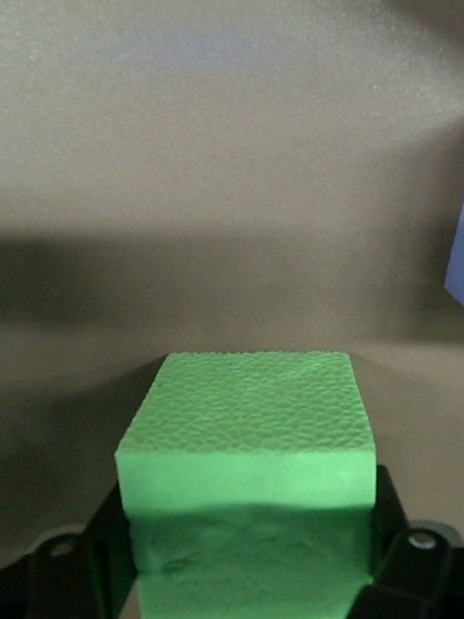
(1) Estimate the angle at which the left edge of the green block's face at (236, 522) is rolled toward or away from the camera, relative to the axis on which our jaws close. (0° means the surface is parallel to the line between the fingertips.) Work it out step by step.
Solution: Normal (right, down, forward): [-0.09, 0.31, -0.95]
Line between the fingertips: [0.99, -0.01, -0.11]
Result: 0°
